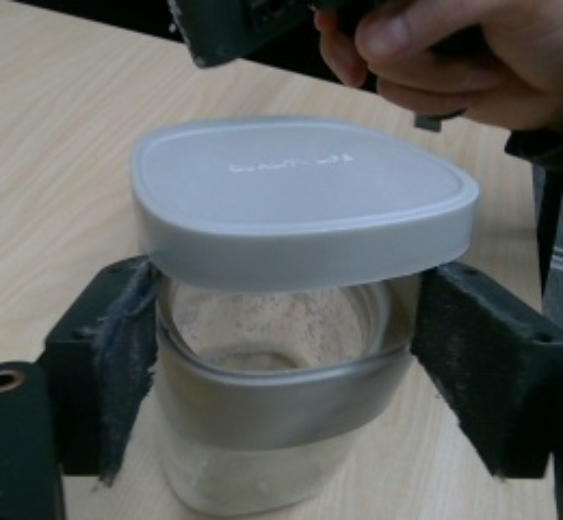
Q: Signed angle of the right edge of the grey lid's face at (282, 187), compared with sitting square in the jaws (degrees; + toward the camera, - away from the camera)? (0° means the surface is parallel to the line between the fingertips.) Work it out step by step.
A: Normal (right, down, forward): [0.05, -0.83, -0.55]
Line between the fingertips: [1.00, 0.00, 0.08]
Result: -1
